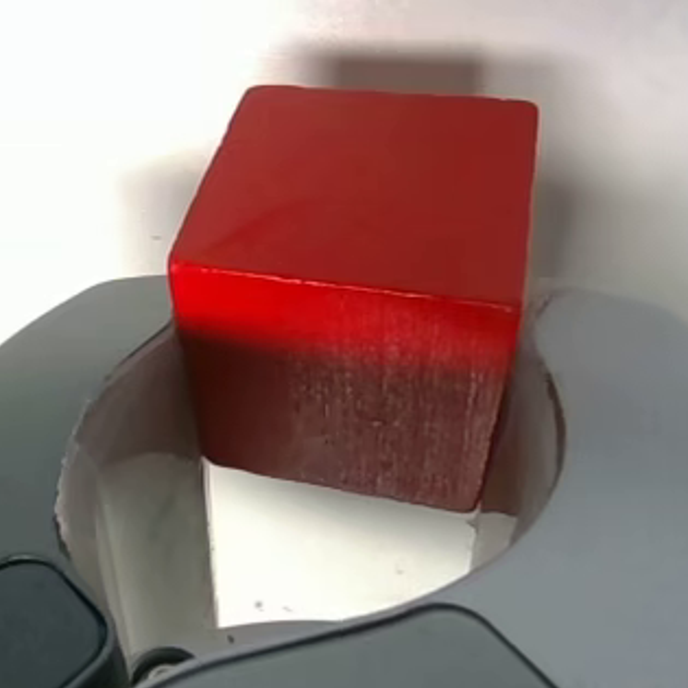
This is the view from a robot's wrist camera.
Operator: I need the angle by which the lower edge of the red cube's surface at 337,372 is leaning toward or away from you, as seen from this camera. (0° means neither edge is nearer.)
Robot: 39° away from me.
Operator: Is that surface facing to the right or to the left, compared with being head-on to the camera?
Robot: To the left.
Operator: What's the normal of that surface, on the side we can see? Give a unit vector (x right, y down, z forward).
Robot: (-0.17, 0.59, -0.79)
